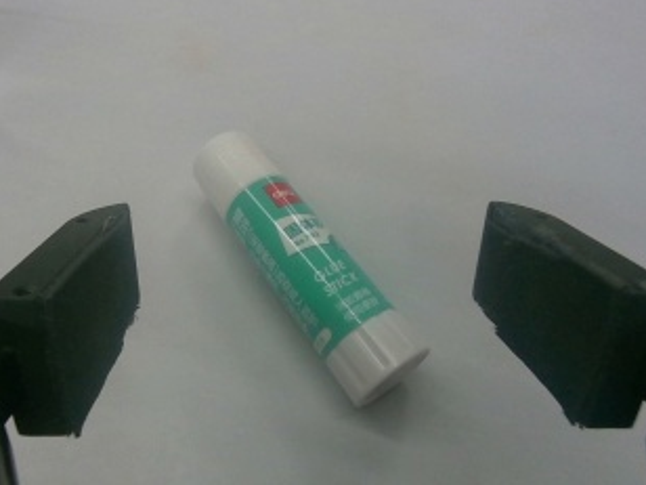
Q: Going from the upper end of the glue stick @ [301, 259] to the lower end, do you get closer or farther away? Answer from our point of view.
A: Closer
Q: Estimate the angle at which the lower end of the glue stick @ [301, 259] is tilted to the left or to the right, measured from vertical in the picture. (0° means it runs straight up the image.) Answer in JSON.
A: {"direction": "right", "degrees": 38}
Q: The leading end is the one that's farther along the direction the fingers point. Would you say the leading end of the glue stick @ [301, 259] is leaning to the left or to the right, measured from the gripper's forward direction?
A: Left
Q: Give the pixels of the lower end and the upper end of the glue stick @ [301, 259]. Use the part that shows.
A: [398, 382] and [208, 142]
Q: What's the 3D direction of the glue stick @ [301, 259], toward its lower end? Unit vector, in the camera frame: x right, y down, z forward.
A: (0.59, 0.70, -0.41)
